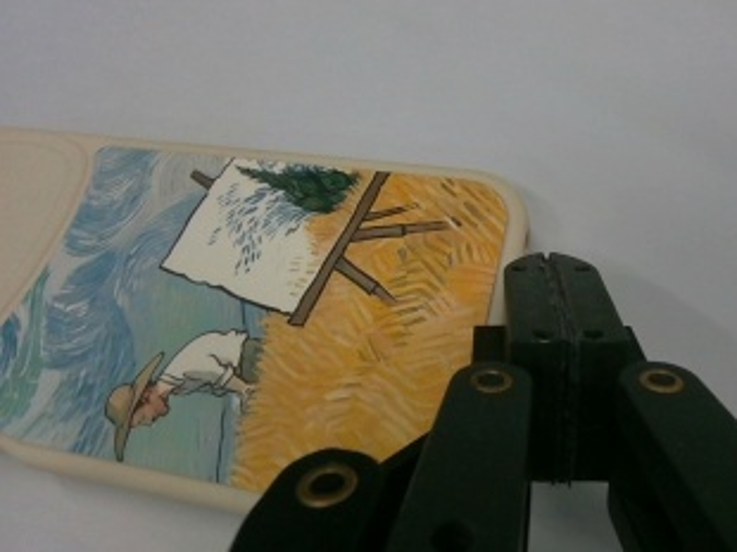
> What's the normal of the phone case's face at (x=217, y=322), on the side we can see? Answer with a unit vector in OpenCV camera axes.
x=-0.33, y=-0.43, z=-0.84
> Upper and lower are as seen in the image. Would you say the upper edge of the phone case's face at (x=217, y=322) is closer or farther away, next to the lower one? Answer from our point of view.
farther away
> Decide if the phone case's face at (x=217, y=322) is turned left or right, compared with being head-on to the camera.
left
